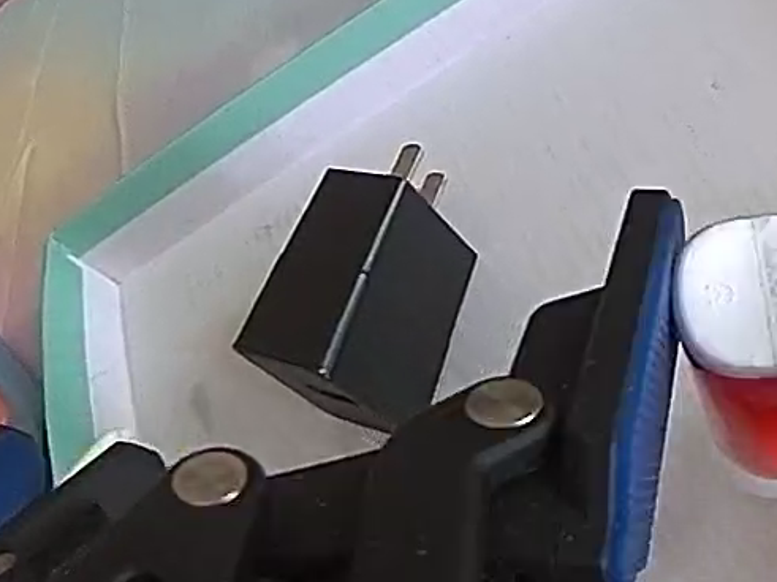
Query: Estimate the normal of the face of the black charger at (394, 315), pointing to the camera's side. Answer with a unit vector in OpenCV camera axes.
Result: x=0.75, y=0.08, z=-0.66
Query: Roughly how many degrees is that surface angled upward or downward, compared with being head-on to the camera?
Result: Downward by 8 deg.
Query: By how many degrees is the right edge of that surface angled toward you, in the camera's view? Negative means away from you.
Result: -49
